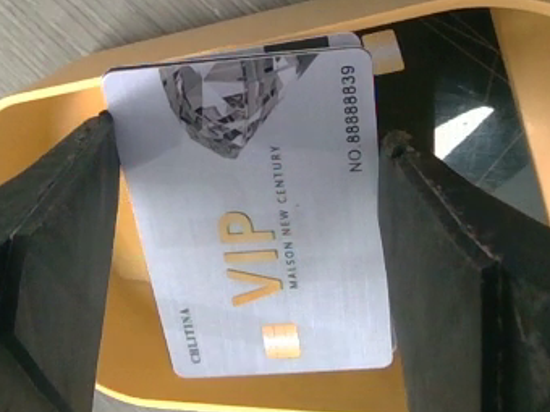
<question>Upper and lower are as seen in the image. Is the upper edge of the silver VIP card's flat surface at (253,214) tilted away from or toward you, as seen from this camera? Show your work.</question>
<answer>Normal (right, down, forward): (-0.04, 0.59, -0.81)
Result: Toward me</answer>
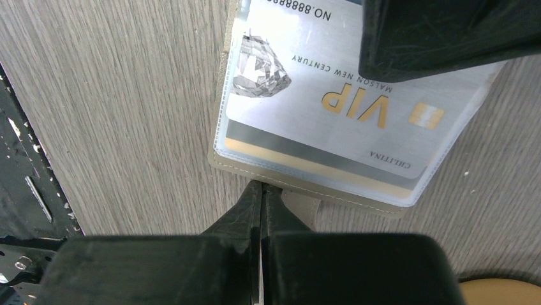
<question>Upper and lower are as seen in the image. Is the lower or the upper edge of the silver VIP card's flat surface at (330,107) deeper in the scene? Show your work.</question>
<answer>Normal (right, down, forward): (-0.14, 0.47, -0.87)
Result: The lower edge</answer>
